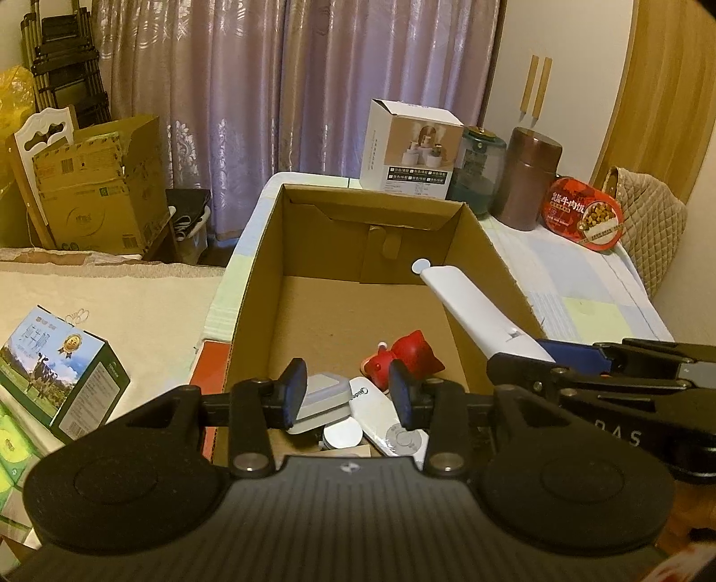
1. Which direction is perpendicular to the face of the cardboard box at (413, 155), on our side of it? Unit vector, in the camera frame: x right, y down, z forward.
[0.19, 0.67, -0.72]
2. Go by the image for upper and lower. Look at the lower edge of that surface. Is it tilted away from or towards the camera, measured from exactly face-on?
away from the camera
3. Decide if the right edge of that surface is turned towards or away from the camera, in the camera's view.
away from the camera
